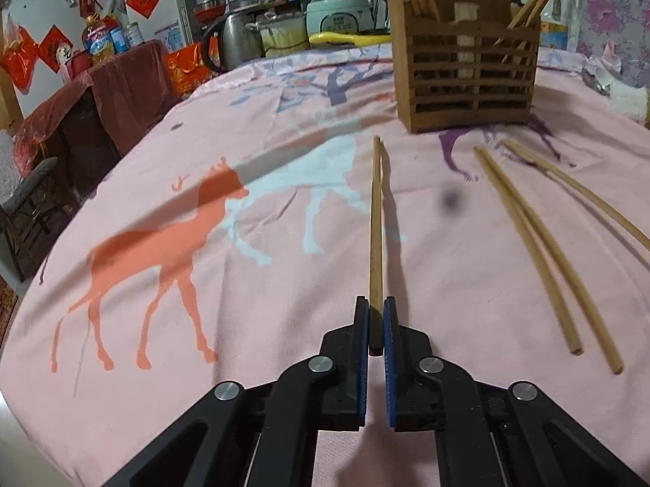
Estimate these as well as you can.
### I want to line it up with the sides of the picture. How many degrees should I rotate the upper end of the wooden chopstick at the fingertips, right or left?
0 degrees

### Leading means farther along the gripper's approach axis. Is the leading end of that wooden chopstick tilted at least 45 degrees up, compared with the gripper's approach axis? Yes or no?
no

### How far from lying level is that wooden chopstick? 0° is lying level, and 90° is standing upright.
4 degrees

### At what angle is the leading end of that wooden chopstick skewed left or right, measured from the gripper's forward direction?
1 degree right

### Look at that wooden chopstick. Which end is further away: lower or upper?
upper

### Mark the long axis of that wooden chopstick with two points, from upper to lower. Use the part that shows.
(x=377, y=136) and (x=376, y=311)

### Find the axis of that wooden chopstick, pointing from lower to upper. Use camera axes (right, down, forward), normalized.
x=0.13, y=-0.68, z=0.72

